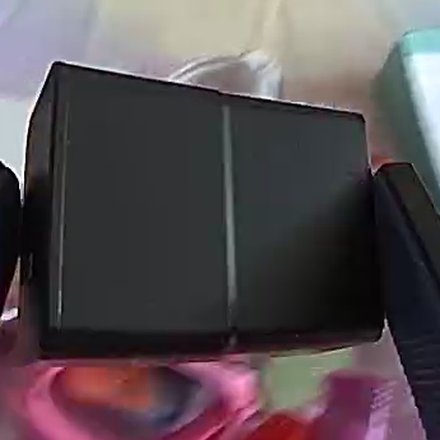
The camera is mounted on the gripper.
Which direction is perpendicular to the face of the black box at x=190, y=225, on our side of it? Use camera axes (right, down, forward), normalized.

x=0.30, y=-0.20, z=-0.93

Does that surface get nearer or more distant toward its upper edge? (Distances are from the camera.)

more distant

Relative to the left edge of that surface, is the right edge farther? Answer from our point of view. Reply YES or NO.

YES

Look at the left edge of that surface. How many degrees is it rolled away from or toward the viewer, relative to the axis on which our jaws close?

toward by 14 degrees

